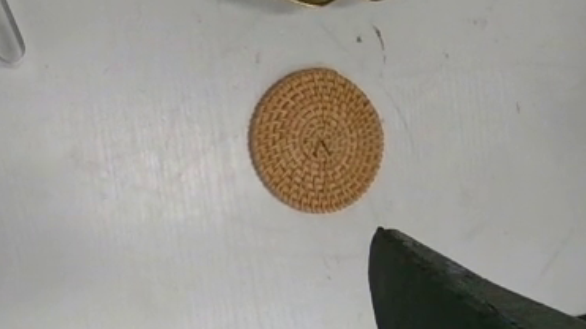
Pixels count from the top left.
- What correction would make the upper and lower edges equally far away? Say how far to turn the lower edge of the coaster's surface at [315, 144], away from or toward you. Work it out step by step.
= Normal (right, down, forward): [0.40, 0.02, -0.92]
Result: 0°.
